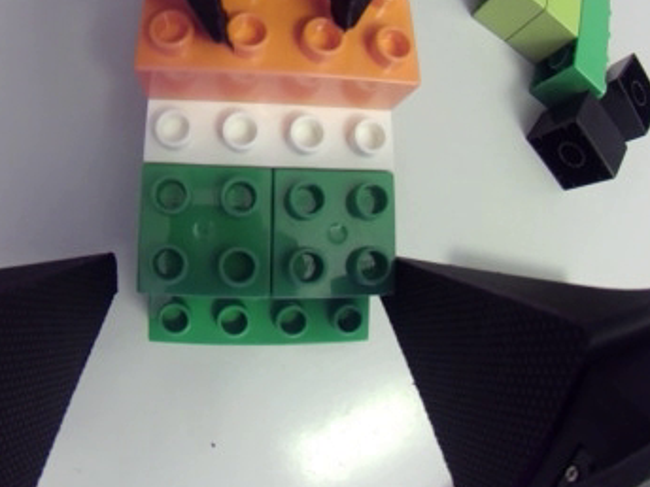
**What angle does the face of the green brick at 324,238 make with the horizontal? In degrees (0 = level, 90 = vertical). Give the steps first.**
Normal (right, down, forward): (0.29, 0.08, -0.95)
Up: (0.25, -0.01, -0.97)
Result: 6°.

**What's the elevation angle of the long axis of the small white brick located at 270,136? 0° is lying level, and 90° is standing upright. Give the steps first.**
Ends: left 145,130; right 395,143
Axis, right to left (right, down, forward): (-0.97, -0.01, -0.23)
Up: (0.25, -0.01, -0.97)
Result: 1°.

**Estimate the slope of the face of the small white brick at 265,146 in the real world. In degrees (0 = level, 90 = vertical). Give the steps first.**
Normal (right, down, forward): (0.23, 0.06, -0.97)
Up: (0.25, -0.01, -0.97)
Result: 4°.

